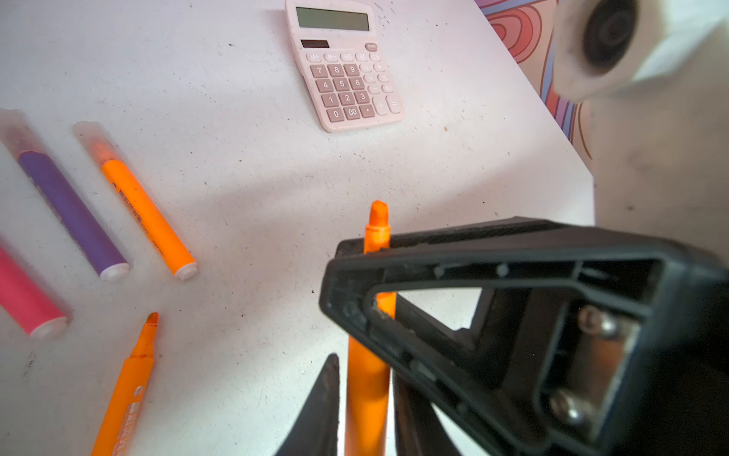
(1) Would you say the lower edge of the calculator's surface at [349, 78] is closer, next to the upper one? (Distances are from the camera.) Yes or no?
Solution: Yes
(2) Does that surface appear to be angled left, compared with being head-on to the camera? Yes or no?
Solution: No
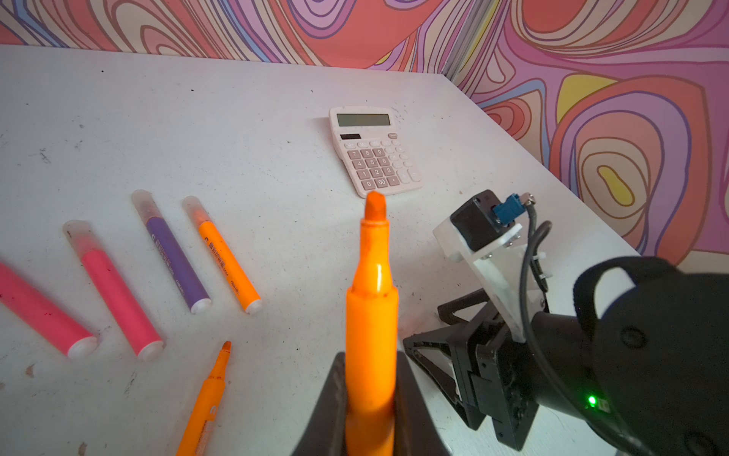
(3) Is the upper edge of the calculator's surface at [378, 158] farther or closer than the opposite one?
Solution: Farther
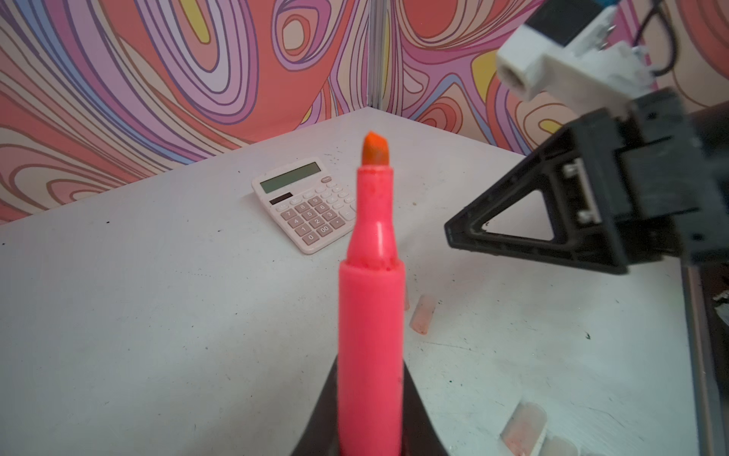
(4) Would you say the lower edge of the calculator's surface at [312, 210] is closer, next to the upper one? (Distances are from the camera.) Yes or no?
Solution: Yes
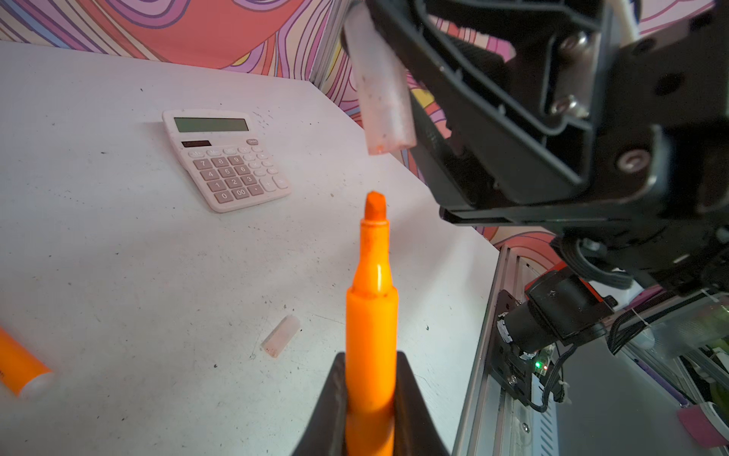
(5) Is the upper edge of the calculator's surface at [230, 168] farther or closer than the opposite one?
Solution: Farther
